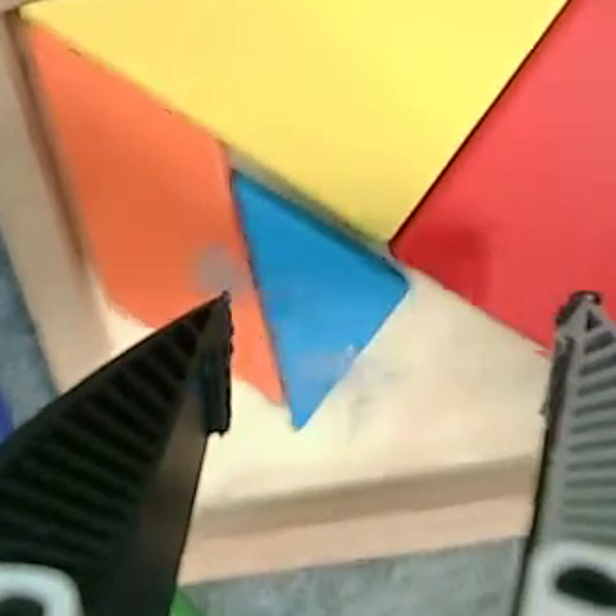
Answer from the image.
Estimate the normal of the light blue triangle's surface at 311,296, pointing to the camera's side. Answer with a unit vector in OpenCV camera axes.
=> (-0.02, 0.45, -0.89)
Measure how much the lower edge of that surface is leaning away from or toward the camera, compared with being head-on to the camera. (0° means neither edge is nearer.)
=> 26° away from the camera
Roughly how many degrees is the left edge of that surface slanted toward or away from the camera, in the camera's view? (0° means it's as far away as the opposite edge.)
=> 1° away from the camera
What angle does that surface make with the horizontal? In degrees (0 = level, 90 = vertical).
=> 2°
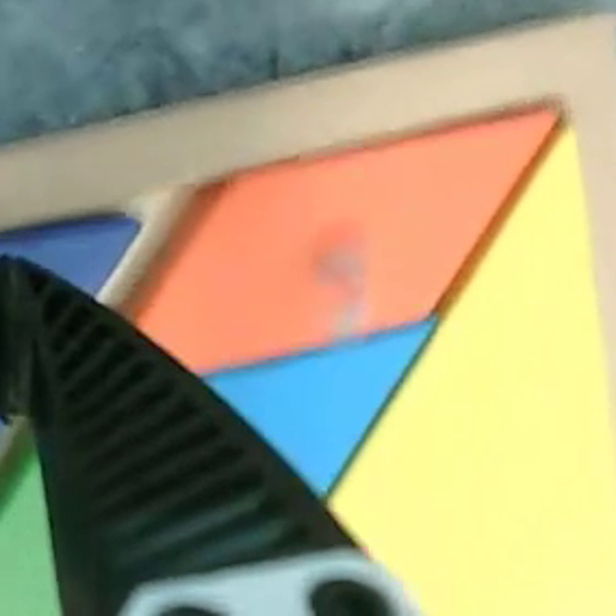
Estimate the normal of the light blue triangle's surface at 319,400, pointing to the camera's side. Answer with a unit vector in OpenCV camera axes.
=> (0.39, 0.30, -0.87)
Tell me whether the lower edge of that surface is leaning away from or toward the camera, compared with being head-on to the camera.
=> away from the camera
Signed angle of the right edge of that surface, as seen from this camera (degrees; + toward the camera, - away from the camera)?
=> -25
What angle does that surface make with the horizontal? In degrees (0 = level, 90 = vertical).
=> 1°
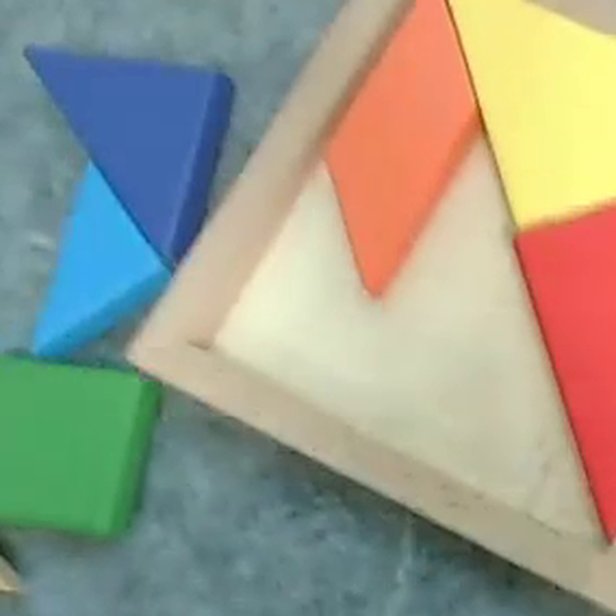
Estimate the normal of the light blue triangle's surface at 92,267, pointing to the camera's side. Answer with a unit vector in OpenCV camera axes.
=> (-0.42, -0.36, -0.83)
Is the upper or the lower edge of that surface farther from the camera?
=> the upper edge
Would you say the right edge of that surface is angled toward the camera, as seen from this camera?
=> yes
